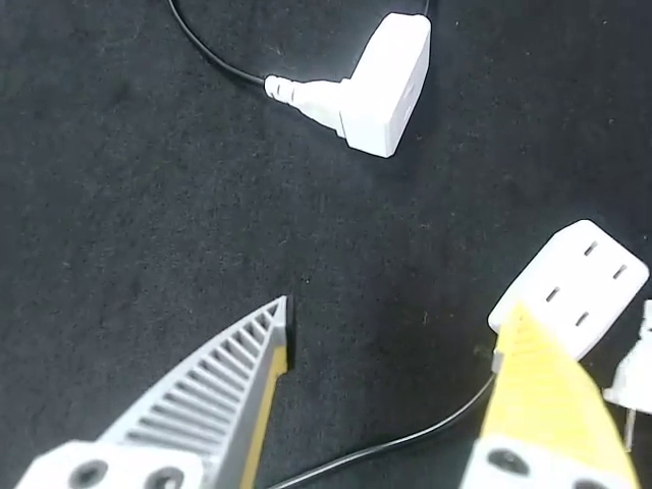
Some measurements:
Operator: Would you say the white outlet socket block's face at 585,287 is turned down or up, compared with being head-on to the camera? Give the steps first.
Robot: Normal (right, down, forward): [-0.03, -0.27, -0.96]
Result: up
